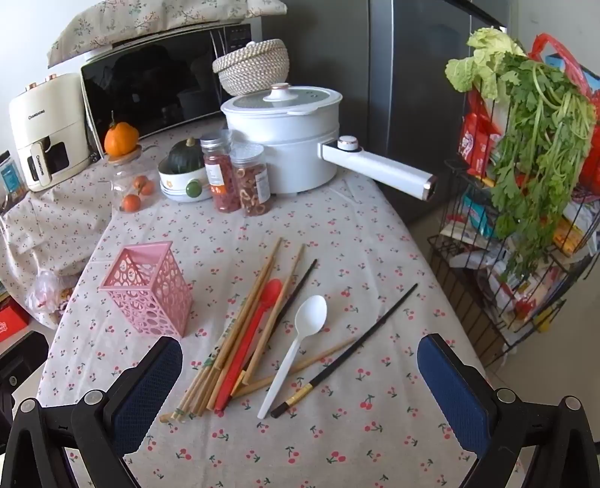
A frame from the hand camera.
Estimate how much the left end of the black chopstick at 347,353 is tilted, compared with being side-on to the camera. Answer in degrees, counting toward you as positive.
27
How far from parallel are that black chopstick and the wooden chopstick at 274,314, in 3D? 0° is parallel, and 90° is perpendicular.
34°
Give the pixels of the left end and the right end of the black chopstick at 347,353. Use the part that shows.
271,416 and 417,283
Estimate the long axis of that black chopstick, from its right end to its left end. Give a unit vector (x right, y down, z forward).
x=-0.75, y=0.45, z=-0.49
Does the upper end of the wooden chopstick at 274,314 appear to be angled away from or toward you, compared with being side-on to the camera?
away
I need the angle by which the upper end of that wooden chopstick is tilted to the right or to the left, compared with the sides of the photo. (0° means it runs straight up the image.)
right by 23°
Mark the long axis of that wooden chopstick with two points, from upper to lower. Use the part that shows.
303,243 and 244,384
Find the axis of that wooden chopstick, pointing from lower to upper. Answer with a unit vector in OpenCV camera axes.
x=0.25, y=-0.58, z=0.78
